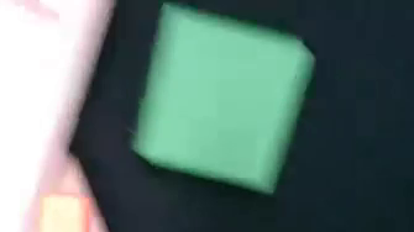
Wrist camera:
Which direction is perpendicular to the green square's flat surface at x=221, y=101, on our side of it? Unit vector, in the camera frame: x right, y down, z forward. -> [0.17, 0.06, -0.98]
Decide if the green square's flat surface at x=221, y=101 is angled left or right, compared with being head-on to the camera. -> Right
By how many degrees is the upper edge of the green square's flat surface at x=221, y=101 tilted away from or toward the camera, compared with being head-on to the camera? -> 2° toward the camera
